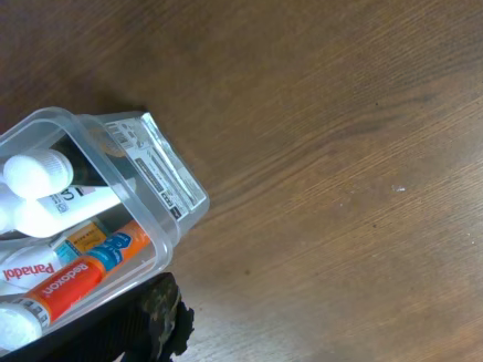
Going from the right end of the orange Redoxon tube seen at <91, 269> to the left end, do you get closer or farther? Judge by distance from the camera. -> closer
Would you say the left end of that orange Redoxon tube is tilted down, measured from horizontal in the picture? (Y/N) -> Y
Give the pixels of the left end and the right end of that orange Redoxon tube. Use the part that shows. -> <27, 316> and <143, 230>
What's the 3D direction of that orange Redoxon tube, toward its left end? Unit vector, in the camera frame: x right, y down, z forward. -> [-0.36, 0.34, -0.87]
